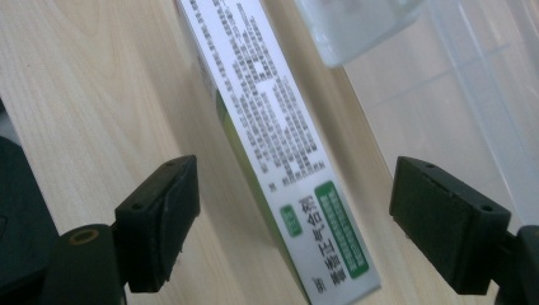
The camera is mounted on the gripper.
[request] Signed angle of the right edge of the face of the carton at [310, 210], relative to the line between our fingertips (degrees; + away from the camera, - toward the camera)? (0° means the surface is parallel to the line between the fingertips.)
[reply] 9
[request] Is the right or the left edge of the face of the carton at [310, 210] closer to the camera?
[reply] the left edge
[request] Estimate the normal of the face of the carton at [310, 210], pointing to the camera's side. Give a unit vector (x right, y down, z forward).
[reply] (0.17, 0.01, -0.98)
